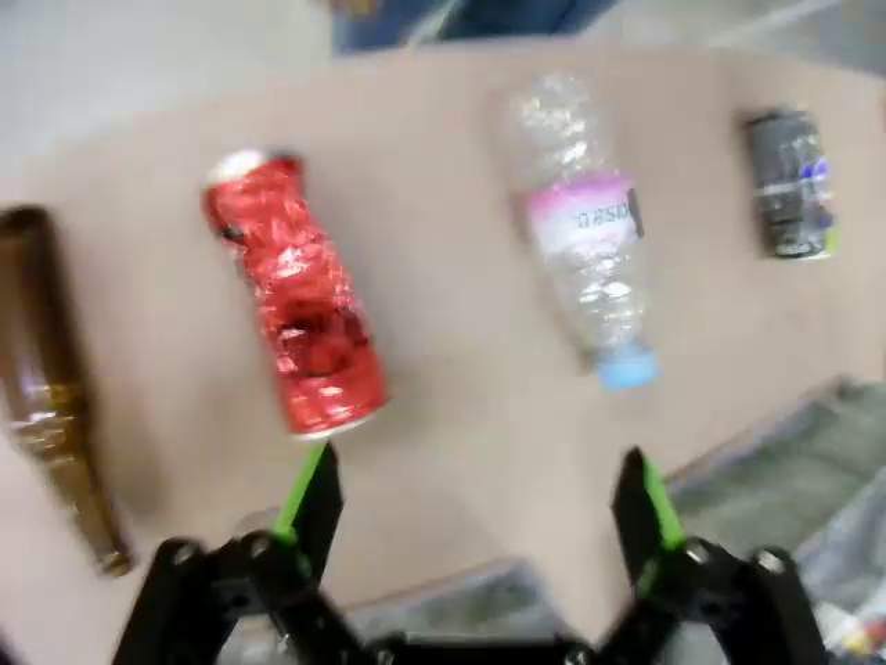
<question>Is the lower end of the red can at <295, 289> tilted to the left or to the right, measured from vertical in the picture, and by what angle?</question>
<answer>right by 22 degrees</answer>
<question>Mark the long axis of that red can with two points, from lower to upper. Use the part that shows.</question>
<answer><354, 425> and <242, 150></answer>
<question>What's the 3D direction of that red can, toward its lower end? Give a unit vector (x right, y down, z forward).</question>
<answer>[0.36, 0.92, 0.17]</answer>
